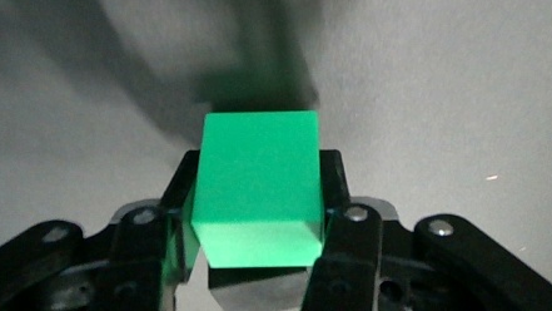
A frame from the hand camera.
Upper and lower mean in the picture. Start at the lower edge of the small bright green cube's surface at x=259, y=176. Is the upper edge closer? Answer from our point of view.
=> Nope.
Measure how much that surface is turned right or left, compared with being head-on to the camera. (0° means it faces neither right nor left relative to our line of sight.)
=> 2 degrees left.
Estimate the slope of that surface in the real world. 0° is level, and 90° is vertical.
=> 89 degrees.
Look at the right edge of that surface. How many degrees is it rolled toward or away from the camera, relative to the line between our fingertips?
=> 2 degrees away.
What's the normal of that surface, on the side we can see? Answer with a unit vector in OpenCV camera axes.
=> (-0.01, -0.52, -0.86)
